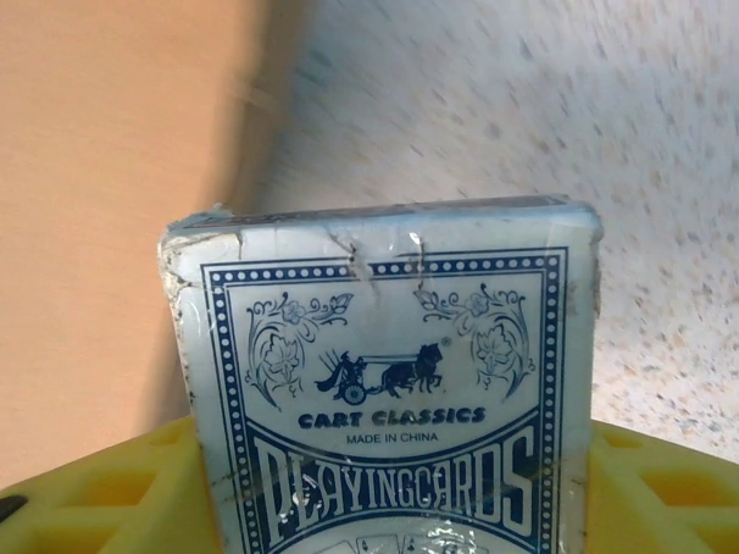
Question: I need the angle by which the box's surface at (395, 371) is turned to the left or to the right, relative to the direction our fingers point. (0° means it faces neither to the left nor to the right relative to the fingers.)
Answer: 2 degrees left

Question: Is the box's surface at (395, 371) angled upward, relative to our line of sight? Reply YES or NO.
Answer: NO

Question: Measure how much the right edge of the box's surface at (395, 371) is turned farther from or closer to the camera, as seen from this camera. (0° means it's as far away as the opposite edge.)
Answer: 2 degrees closer

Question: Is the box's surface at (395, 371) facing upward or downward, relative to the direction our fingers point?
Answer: up

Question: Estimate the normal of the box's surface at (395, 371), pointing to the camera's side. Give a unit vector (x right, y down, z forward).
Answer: x=-0.08, y=0.20, z=-0.98

